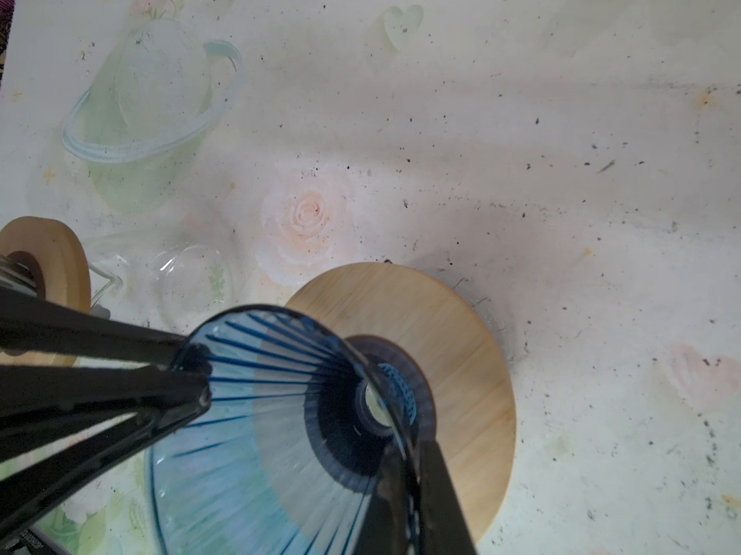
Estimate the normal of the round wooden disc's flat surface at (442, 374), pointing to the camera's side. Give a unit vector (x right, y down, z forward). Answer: (-0.43, -0.02, -0.90)
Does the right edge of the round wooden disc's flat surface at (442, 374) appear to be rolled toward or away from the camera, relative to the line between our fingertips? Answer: toward the camera
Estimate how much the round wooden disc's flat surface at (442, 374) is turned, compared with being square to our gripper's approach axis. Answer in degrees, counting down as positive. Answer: -31
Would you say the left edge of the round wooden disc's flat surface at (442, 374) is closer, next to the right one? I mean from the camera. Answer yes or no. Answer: no
